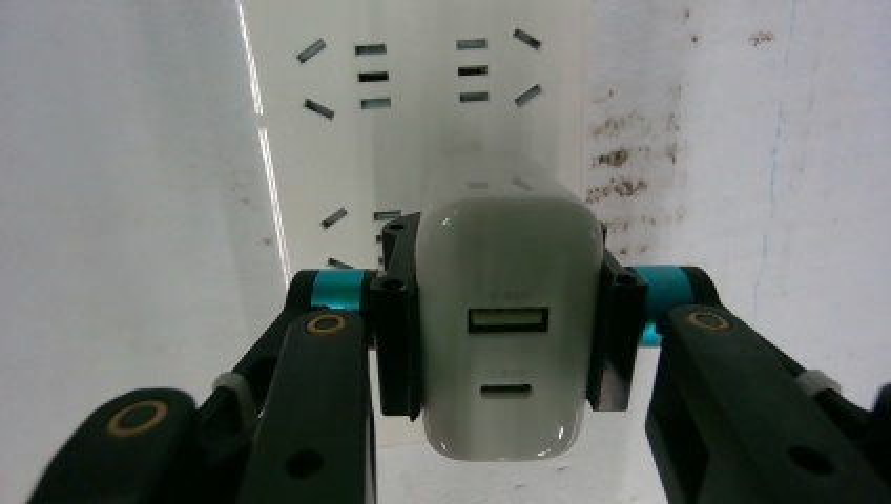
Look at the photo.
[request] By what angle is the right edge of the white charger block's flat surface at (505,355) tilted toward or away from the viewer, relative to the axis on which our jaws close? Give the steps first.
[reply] Normal (right, down, forward): (0.04, 0.30, -0.95)
Line between the fingertips: (1.00, 0.01, 0.01)
Result: 2 degrees away from the viewer
